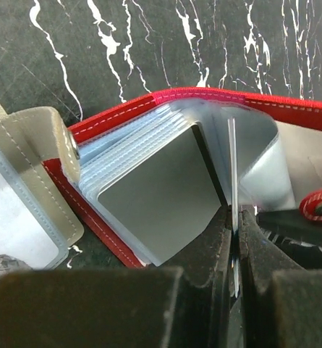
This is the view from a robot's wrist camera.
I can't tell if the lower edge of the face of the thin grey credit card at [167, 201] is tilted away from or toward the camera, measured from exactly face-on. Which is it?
Away from the camera
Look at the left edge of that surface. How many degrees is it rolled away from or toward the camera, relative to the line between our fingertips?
Toward the camera by 45°
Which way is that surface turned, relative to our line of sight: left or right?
Right
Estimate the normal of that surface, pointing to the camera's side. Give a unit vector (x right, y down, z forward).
[0.54, 0.35, -0.76]
